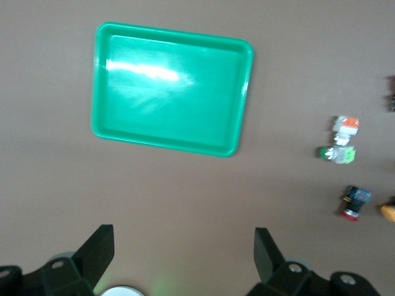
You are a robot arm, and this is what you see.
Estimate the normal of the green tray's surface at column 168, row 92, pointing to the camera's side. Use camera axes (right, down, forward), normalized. [-0.07, 0.20, -0.98]
